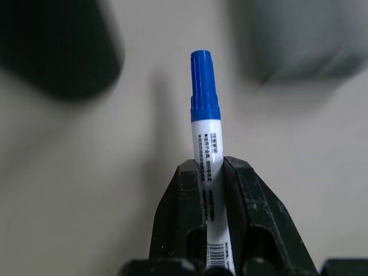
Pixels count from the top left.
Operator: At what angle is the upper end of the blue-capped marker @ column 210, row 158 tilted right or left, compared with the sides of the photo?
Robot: left by 6 degrees
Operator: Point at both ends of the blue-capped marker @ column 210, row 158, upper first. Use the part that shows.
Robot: column 199, row 50 and column 221, row 275
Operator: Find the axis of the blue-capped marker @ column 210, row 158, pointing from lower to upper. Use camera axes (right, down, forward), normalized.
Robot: (-0.09, -0.99, 0.10)
